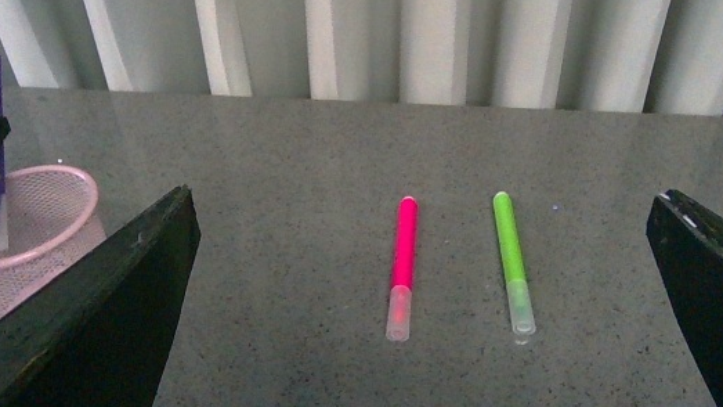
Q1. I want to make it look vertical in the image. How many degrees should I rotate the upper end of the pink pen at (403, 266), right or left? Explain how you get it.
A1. Ends: upper (409, 197); lower (397, 341)
Result: turn it 5° left

